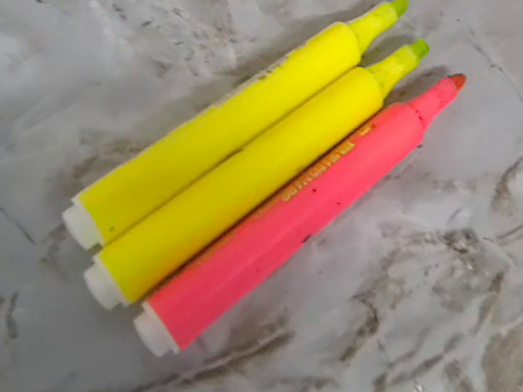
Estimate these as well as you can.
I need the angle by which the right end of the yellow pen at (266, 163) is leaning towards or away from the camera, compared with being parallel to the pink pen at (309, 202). 0°
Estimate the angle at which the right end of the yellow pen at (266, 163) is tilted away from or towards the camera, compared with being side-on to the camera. 17° away
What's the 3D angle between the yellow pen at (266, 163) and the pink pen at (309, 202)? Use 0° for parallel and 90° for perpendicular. 0°
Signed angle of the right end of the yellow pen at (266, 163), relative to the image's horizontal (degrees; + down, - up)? -38
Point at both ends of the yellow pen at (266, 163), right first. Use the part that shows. (424, 40) and (94, 297)
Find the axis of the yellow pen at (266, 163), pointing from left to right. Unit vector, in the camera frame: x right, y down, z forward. x=0.78, y=-0.58, z=0.24
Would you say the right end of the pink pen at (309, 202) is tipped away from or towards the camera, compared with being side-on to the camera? away
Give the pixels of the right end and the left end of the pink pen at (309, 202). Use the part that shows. (462, 73) and (144, 342)
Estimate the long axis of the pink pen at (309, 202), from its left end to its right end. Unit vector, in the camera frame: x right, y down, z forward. x=0.78, y=-0.58, z=0.24
